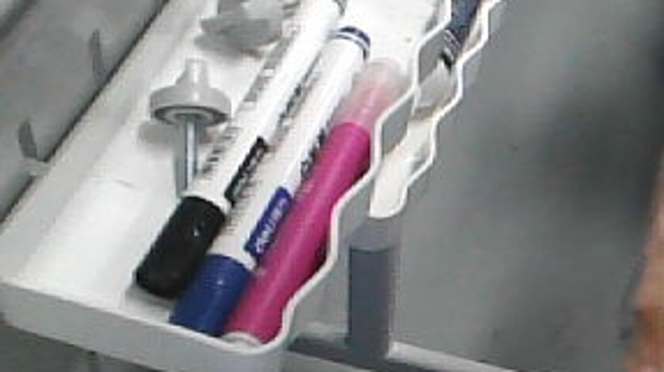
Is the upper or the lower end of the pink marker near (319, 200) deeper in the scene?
Upper.
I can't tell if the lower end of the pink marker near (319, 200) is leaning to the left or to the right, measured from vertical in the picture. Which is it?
Left.
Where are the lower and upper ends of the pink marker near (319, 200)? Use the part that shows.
(246, 345) and (389, 60)
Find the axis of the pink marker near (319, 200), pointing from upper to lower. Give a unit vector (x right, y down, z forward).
[-0.33, 0.72, -0.61]
